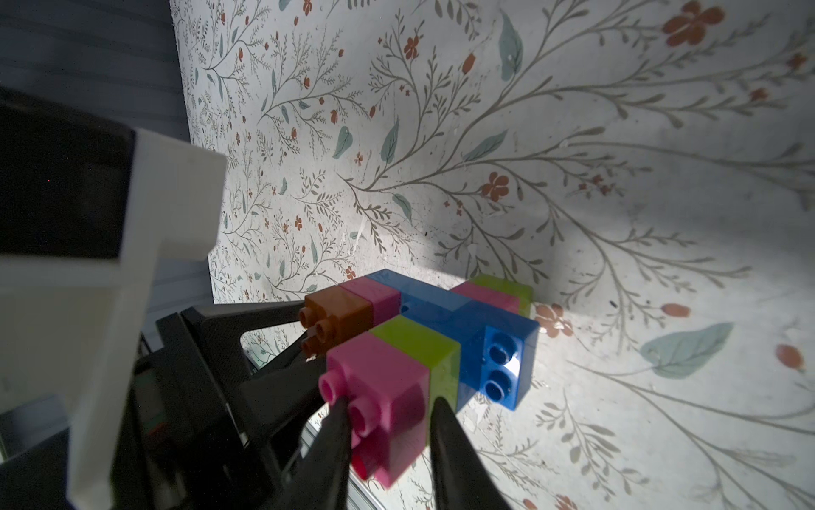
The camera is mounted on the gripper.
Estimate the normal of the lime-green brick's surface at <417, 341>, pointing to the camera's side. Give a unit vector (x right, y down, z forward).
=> x=0.03, y=-0.96, z=-0.29
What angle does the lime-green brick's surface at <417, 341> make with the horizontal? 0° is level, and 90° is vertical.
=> 89°
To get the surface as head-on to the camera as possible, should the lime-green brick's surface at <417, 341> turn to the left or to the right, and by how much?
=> turn it to the left by 5°
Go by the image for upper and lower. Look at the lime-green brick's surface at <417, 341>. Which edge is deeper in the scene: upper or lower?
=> the upper edge
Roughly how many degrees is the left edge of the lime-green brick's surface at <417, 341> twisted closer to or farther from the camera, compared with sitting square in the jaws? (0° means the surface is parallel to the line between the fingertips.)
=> closer to the camera by 1°
